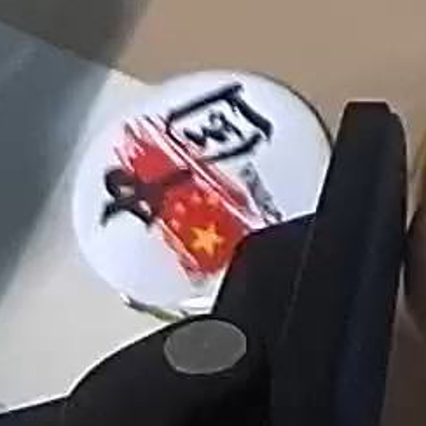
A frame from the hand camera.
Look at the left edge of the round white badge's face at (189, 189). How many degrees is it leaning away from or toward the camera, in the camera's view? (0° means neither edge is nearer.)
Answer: 22 degrees away
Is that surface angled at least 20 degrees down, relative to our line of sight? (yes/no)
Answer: no
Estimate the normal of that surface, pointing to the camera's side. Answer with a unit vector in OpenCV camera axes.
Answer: x=-0.32, y=-0.47, z=-0.83
